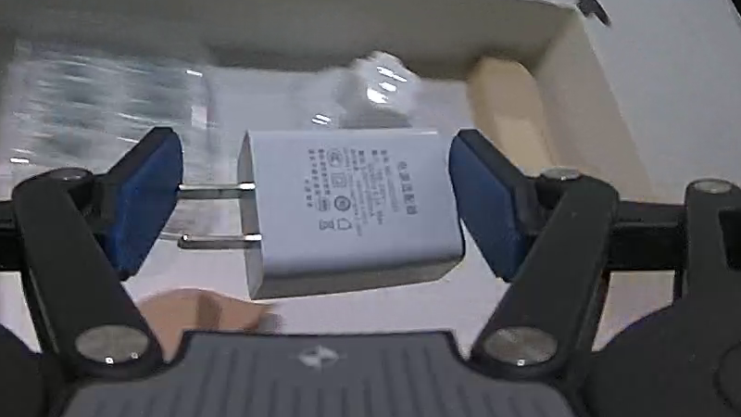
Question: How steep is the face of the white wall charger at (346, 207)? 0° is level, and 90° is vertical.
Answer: 16°.

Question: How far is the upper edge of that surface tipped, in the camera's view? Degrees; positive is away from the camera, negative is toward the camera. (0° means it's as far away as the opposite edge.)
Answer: 17

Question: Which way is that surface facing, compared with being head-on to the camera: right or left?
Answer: Right.

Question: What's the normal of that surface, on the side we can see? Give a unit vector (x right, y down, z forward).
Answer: (0.22, -0.29, -0.93)

